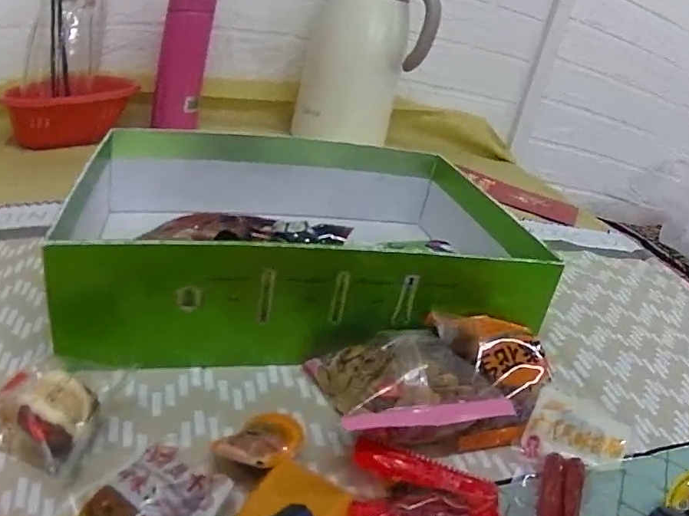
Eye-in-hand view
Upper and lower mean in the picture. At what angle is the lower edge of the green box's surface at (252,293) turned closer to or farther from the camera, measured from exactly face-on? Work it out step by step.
Normal (right, down, forward): [0.22, 0.46, -0.86]
Result: 31 degrees farther from the camera
